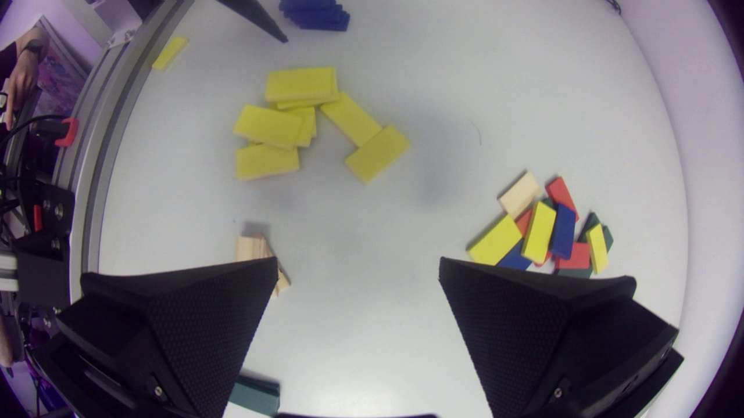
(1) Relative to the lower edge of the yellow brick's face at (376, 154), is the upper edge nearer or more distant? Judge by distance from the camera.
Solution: more distant
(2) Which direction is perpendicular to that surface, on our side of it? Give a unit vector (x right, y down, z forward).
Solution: (0.09, -0.15, -0.99)
